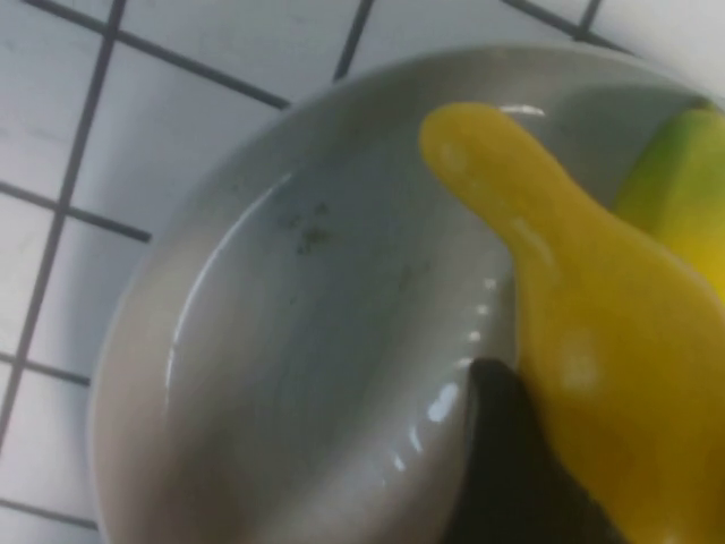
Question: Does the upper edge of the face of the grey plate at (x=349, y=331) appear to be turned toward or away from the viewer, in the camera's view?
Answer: toward

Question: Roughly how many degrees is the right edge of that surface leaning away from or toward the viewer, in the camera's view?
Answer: away by 8 degrees

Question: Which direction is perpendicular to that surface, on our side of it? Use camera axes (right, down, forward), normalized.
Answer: (0.14, 0.28, -0.95)

